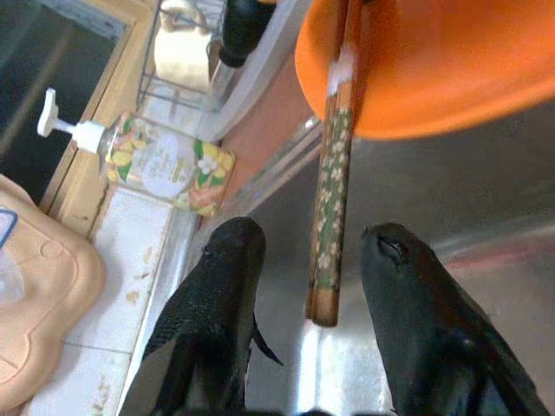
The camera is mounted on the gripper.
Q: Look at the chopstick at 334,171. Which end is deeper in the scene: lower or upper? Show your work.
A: Ends: upper 348,0; lower 320,326
Axis, lower to upper (right, down, forward): [0.14, -0.91, 0.40]
Result: the upper end
